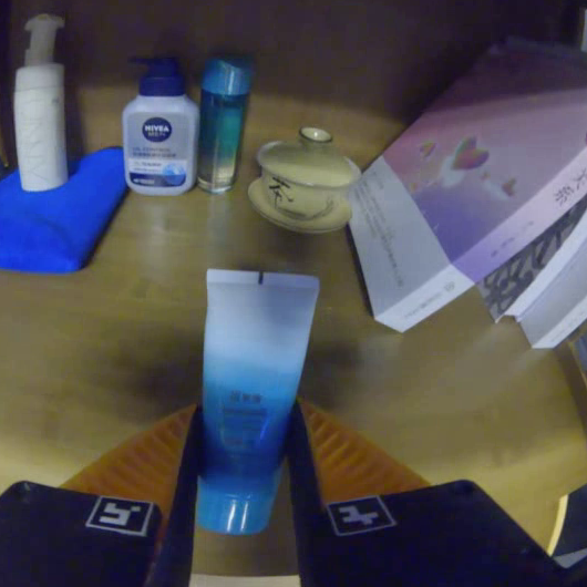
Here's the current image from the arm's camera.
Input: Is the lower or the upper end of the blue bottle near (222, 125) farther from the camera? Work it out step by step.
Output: Ends: upper (229, 58); lower (216, 193)
Axis, lower to upper (right, down, forward): (0.20, -0.62, -0.76)
Result: The lower end.
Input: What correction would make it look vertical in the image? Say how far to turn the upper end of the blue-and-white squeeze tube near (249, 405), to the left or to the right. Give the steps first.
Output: Ends: upper (264, 271); lower (233, 535)
Result: Turn it 7 degrees to the left.
